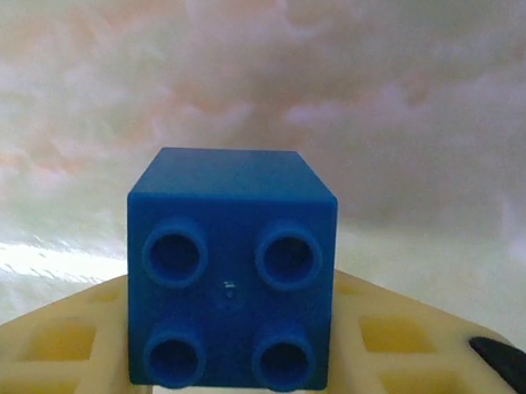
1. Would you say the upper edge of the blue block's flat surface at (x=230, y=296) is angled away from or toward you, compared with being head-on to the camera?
Toward me
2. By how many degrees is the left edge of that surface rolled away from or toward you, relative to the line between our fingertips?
0°
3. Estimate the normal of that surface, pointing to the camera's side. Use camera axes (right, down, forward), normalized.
(0.09, 0.25, -0.96)
